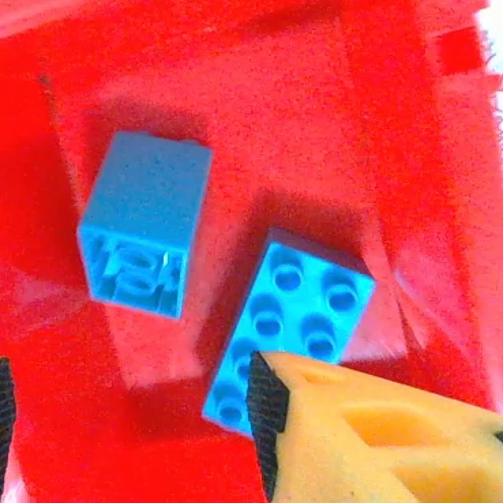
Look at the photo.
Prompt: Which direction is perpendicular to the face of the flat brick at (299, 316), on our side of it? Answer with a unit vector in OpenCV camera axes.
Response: x=-0.03, y=0.26, z=-0.97

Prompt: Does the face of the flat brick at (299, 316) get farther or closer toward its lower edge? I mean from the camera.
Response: farther

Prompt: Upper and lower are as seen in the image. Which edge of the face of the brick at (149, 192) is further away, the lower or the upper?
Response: upper

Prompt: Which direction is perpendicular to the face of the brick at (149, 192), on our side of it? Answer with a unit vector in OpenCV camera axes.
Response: x=0.17, y=-0.49, z=-0.86

